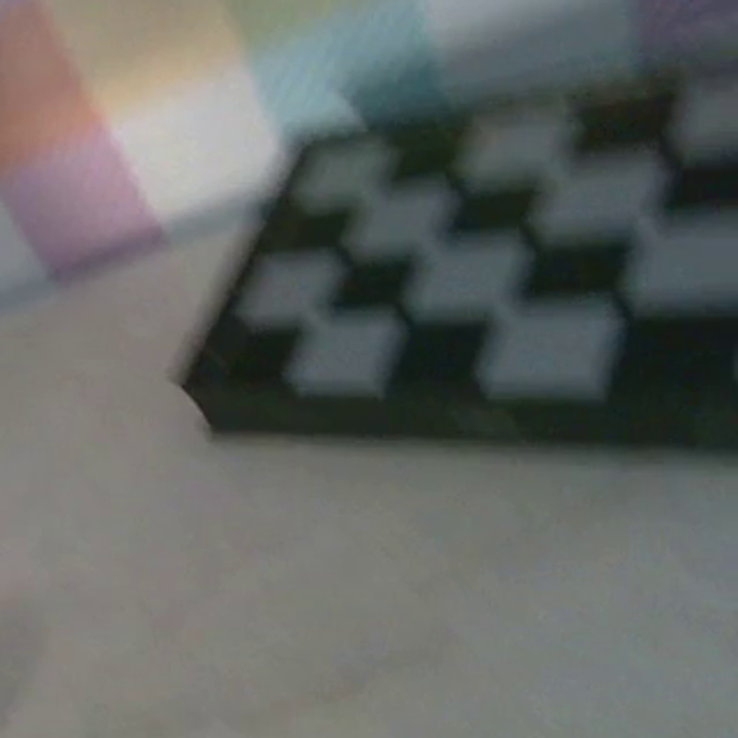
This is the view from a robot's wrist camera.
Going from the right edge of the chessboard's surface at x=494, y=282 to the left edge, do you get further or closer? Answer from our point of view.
further
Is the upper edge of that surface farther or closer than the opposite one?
farther
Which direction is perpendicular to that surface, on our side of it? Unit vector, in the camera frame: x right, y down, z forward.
(-0.27, -0.66, -0.71)
